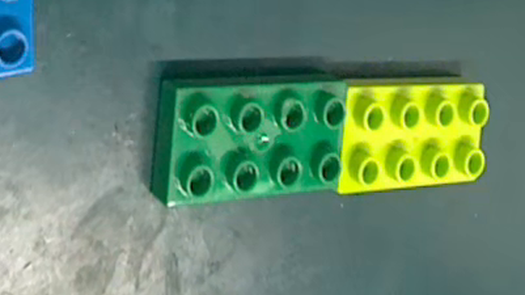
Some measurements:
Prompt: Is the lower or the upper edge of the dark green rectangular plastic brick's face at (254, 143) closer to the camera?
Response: upper

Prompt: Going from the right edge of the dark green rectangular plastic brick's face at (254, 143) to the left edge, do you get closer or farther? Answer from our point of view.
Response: closer

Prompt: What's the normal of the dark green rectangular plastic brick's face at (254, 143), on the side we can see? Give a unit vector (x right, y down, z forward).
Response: (0.55, 0.27, -0.79)

